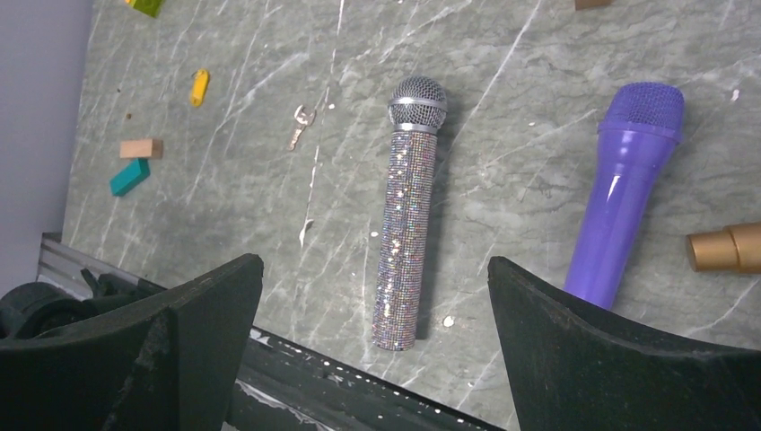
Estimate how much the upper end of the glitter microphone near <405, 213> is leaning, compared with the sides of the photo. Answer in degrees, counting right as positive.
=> 5
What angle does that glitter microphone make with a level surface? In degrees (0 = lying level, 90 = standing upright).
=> 4 deg
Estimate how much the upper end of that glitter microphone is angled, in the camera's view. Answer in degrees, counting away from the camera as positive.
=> -4
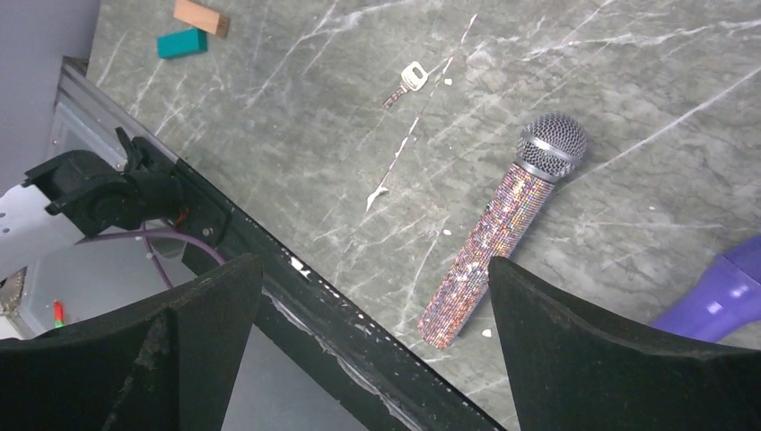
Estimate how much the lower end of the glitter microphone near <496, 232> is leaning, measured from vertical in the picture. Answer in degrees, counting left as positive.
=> 32
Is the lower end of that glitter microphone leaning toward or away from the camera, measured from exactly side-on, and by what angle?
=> away from the camera by 19 deg
